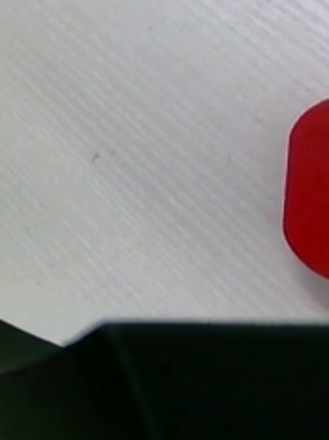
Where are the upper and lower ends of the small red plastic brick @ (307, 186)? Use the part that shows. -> (309, 102) and (305, 272)
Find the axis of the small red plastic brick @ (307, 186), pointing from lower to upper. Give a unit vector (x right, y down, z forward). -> [0.08, -0.99, 0.08]
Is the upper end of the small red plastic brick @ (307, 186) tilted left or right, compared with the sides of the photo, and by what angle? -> 1° right.
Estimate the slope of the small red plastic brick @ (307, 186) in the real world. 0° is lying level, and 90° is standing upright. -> 1°.
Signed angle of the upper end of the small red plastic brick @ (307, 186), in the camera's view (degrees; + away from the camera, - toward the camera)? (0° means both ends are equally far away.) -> 7
